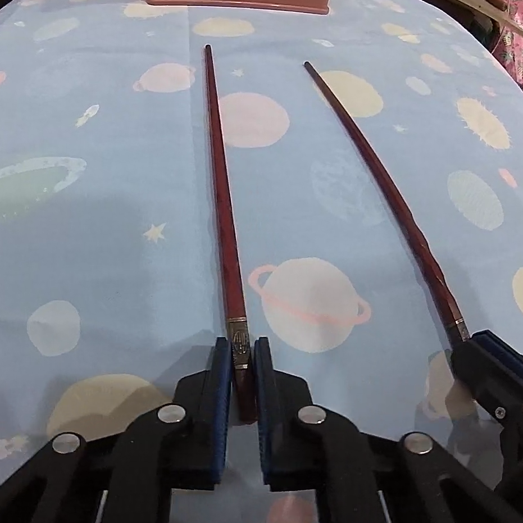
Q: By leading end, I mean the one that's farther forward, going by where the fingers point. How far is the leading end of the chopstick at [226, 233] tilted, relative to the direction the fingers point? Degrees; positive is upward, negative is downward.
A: 48
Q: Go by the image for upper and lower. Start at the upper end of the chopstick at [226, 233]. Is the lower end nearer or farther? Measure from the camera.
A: Nearer.
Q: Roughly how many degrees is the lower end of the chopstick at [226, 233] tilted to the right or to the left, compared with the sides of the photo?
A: 6° right.
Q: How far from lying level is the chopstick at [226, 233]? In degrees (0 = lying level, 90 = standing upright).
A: 1°.
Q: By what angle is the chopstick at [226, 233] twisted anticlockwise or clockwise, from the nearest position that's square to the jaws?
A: 9° anticlockwise.
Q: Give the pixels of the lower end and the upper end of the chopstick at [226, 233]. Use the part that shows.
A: [248, 423] and [207, 44]
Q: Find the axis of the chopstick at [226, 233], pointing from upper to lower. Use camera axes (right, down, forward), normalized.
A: [0.14, 0.89, -0.43]
